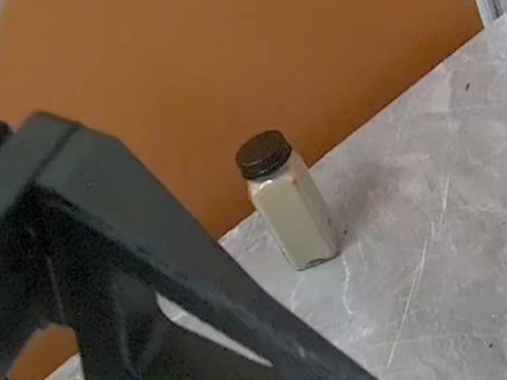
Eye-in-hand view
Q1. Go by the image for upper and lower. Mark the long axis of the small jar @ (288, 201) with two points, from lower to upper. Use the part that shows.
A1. (320, 264) and (255, 136)

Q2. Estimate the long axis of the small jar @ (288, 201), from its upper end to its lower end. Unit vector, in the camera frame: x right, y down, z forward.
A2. x=0.43, y=0.78, z=0.45

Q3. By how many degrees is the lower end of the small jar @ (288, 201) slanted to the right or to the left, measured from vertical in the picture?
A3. 27 degrees right.

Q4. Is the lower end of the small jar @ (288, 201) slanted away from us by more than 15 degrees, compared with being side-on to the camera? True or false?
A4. True.

